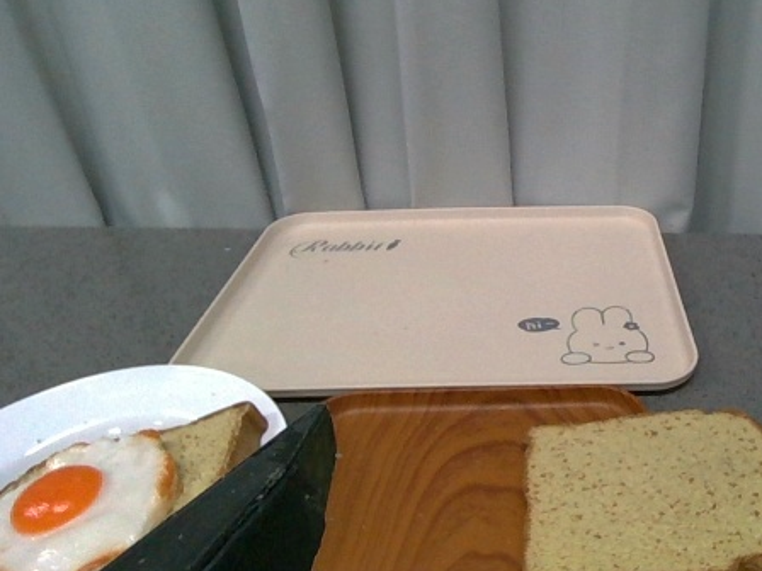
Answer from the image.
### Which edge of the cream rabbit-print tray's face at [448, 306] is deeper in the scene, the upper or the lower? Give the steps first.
Normal (right, down, forward): (-0.15, -0.83, -0.54)
Result: Upper.

